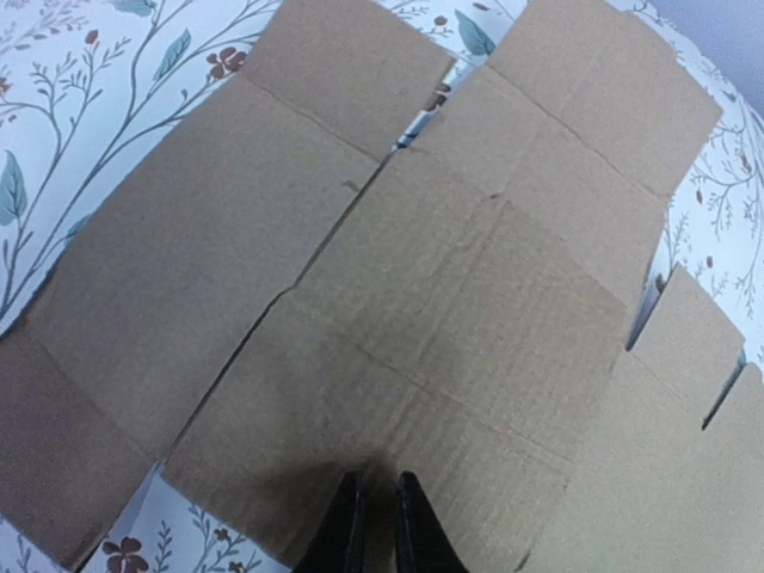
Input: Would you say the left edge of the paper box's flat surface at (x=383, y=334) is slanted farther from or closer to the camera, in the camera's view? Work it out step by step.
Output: Normal (right, down, forward): (0.20, -0.25, -0.95)
Result: closer
